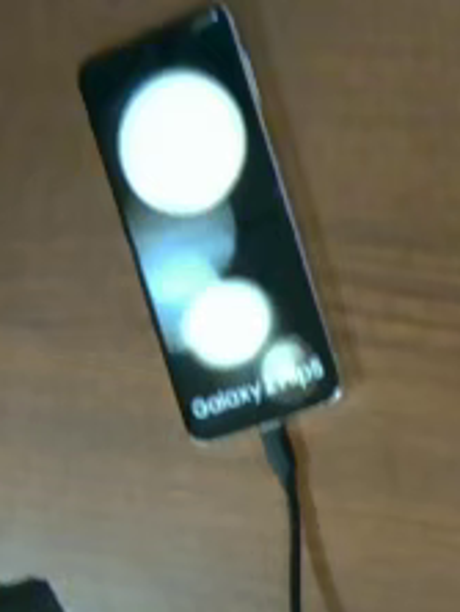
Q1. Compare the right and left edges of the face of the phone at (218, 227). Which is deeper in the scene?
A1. Left

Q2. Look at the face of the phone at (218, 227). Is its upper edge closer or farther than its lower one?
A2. Farther

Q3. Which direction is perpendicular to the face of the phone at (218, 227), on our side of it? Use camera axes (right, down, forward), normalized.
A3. [-0.46, -0.10, -0.88]

